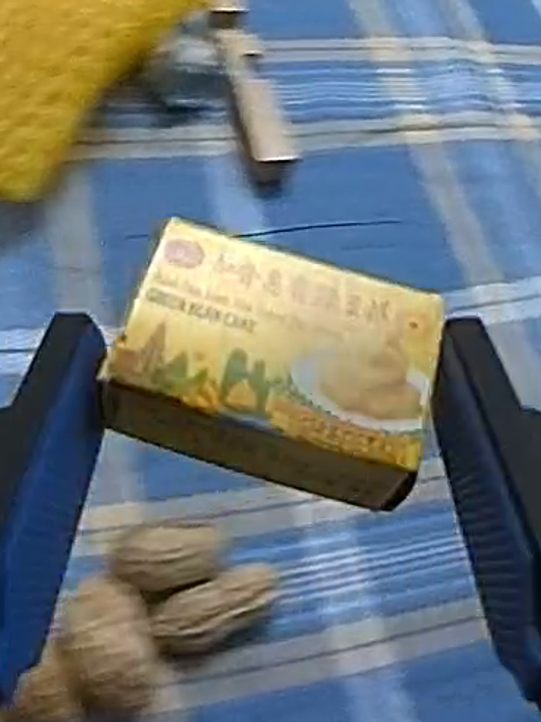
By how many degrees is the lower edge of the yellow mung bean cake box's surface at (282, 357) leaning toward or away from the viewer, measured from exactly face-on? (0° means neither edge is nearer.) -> toward the viewer by 25°
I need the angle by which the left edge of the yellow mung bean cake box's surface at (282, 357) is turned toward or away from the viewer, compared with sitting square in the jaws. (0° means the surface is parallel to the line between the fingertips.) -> toward the viewer by 7°
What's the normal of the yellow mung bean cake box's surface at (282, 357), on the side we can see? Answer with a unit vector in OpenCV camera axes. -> [0.13, -0.41, -0.90]
